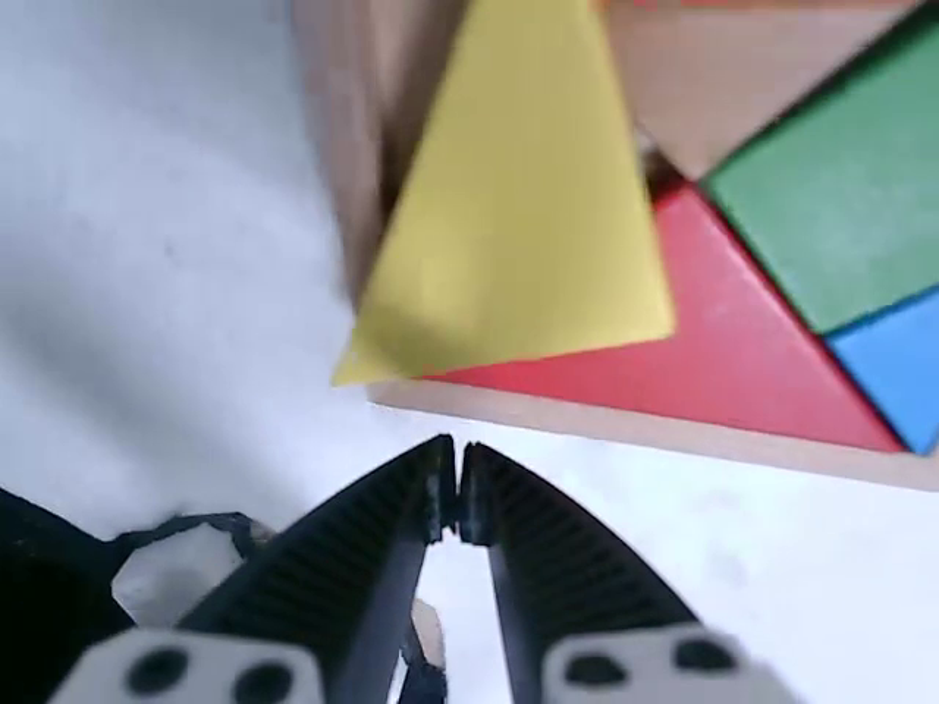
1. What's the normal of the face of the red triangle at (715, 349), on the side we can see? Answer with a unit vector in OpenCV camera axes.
(-0.28, 0.63, -0.72)
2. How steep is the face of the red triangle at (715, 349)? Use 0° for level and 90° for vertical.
0°
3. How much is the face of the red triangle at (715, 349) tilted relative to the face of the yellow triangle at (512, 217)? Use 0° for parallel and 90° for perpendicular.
2°
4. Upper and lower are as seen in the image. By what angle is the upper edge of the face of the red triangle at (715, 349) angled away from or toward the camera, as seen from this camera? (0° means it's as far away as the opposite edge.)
Toward the camera by 39°
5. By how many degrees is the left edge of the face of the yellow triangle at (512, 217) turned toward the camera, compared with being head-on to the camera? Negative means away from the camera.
-17
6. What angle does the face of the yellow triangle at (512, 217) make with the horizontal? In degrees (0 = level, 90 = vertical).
3°
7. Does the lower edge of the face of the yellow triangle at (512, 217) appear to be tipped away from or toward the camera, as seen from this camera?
Away from the camera
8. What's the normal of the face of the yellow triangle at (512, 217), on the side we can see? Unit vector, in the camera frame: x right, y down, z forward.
(-0.31, 0.61, -0.73)
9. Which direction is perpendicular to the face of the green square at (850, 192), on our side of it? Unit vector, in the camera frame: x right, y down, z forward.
(-0.27, 0.63, -0.73)
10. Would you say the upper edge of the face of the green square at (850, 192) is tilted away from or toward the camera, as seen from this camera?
Toward the camera
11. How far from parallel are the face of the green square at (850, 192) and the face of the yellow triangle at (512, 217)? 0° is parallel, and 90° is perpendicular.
3°
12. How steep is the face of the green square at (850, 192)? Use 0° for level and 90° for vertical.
1°
